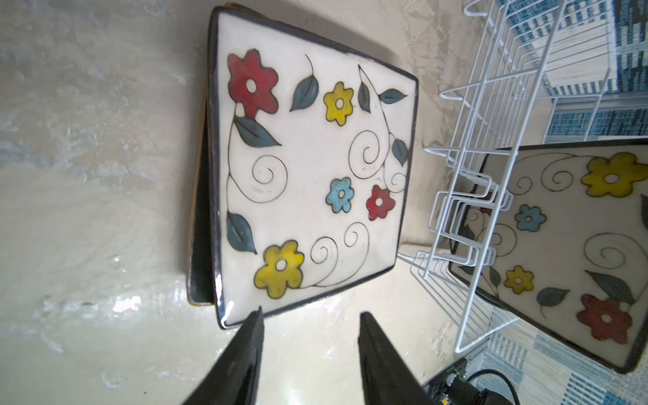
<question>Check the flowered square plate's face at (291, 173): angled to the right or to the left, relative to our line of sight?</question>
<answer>To the right</answer>
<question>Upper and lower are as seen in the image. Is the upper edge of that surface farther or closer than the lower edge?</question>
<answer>Closer</answer>
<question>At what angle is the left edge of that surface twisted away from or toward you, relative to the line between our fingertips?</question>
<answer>Toward me by 33 deg</answer>
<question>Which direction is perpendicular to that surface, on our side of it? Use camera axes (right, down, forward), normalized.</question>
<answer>[0.60, 0.22, -0.77]</answer>
